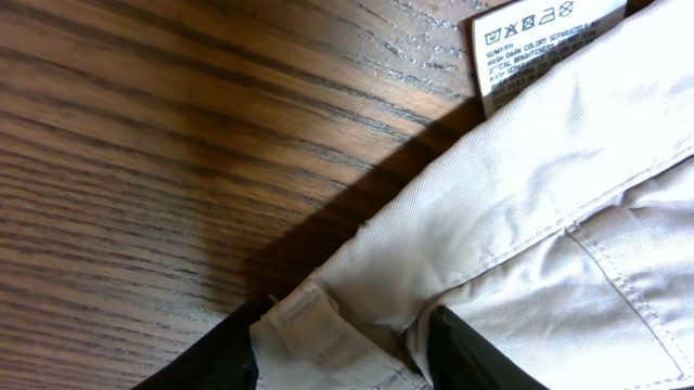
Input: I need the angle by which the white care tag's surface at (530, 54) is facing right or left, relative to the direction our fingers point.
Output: right by 6°
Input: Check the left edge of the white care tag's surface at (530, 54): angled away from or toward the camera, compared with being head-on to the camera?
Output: toward
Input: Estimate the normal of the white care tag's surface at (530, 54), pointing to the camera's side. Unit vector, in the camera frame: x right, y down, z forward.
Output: (0.10, 0.34, -0.94)
